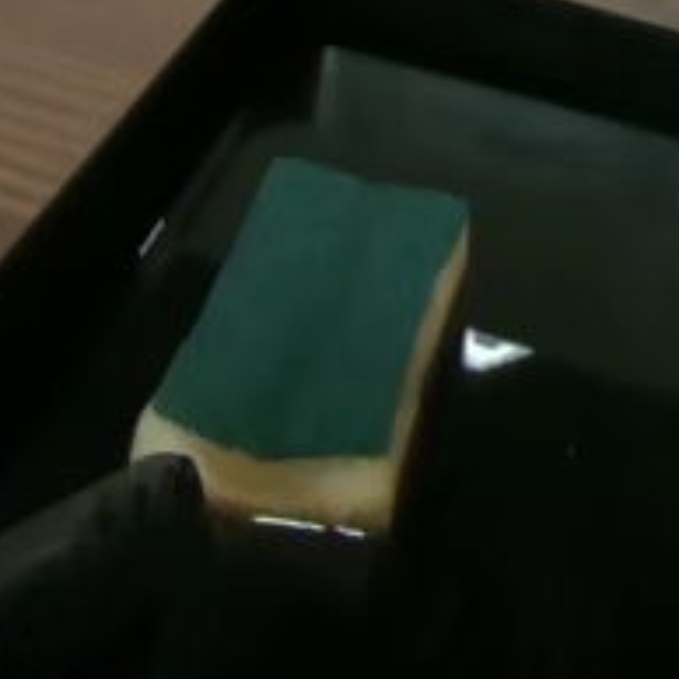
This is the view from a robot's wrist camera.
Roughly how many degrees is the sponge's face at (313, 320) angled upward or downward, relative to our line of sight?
upward by 43°

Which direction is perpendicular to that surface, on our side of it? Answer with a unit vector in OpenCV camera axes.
[0.09, -0.67, -0.74]

